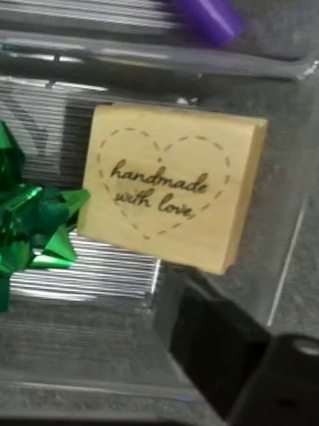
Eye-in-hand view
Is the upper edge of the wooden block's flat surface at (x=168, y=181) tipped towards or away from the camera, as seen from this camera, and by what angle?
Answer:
7 deg towards the camera
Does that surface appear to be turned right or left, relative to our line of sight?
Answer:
left
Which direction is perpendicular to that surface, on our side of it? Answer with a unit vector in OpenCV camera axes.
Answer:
(-0.25, 0.17, -0.95)
